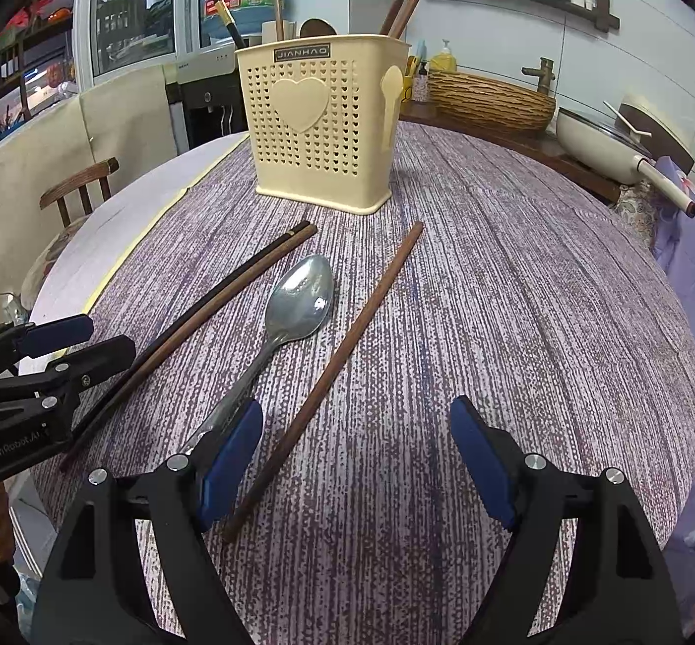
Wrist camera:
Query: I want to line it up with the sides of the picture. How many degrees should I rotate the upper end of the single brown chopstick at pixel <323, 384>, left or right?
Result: turn it 32° left
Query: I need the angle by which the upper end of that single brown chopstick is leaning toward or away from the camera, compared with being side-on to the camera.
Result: 35° away
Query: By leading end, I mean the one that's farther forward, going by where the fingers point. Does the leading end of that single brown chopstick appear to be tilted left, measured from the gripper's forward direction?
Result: no
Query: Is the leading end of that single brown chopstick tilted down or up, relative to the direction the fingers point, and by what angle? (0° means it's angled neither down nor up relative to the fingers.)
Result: 34° up
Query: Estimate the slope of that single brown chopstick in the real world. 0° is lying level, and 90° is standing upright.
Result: 1°
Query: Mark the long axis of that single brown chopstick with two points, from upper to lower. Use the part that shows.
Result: <423, 222> and <225, 542>
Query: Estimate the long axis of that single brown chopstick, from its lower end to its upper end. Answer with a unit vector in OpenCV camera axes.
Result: x=0.45, y=-0.68, z=0.58
